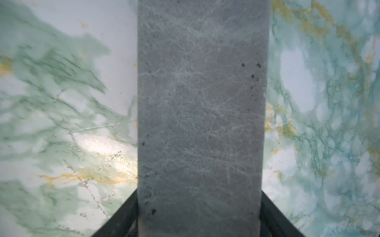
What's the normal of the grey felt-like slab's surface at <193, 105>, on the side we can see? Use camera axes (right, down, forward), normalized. [-0.06, 0.17, -0.98]
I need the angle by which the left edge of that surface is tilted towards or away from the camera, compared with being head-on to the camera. Away by 2 degrees.
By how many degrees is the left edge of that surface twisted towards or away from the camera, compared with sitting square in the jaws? 0 degrees.
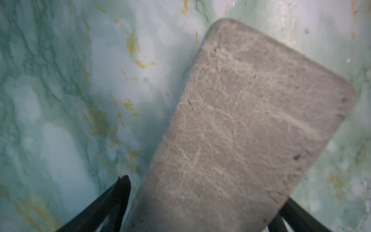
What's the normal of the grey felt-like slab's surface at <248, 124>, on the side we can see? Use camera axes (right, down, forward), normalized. [-0.15, 0.21, -0.97]
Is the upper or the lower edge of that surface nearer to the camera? Upper.
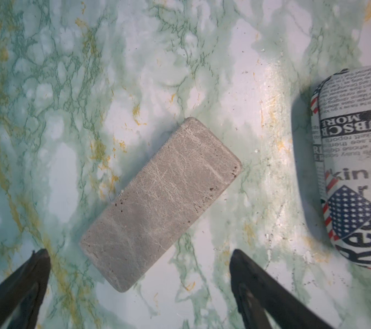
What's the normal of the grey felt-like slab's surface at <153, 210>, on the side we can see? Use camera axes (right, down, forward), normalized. [0.12, 0.04, -0.99]
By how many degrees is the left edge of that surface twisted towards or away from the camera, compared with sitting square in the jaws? Away by 8 degrees.
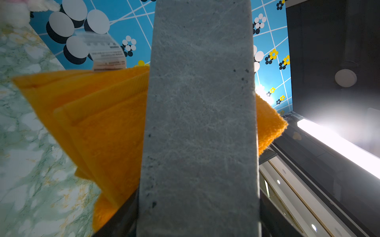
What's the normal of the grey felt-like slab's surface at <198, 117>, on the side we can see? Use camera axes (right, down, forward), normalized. [-0.06, -0.10, -0.99]
